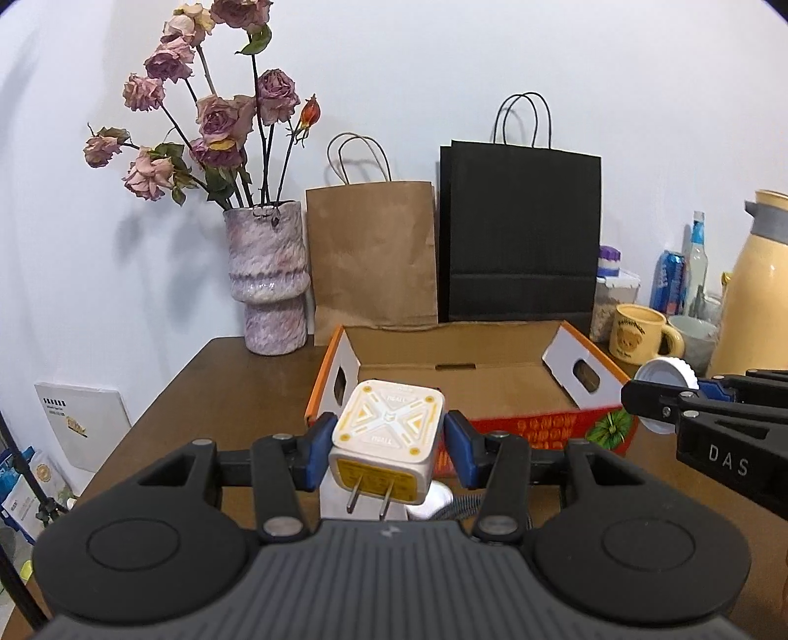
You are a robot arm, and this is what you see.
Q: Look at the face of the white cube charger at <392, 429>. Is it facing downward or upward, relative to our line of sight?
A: Up.
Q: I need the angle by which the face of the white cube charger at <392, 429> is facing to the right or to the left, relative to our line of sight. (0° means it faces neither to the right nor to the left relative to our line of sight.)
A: Left by 3 degrees.
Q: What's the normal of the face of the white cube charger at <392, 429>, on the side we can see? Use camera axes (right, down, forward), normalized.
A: x=-0.04, y=-0.83, z=-0.56
